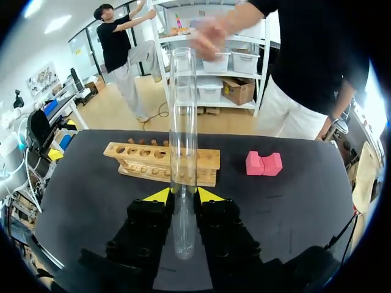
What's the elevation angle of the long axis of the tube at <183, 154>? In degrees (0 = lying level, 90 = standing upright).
36°.
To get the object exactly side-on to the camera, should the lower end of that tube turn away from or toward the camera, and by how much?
0°.
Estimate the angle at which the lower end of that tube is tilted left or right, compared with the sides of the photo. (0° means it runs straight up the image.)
0°.
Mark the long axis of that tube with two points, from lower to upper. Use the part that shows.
<185, 259> and <183, 47>
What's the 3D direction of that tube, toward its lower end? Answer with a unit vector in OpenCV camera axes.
(0.01, 1.00, -0.06)
